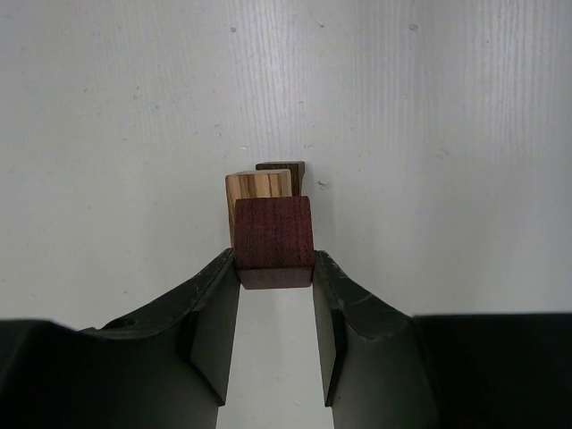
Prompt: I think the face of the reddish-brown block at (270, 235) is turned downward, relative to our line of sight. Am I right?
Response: No

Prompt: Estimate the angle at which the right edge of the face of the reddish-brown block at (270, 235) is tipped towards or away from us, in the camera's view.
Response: Towards by 3 degrees

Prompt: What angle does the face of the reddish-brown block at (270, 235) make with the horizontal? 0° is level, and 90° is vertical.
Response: 35 degrees

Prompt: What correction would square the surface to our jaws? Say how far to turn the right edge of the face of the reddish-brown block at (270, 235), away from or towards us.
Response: 0 degrees

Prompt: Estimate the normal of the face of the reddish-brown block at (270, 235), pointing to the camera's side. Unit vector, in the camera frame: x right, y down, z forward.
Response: x=-0.01, y=-0.38, z=-0.92

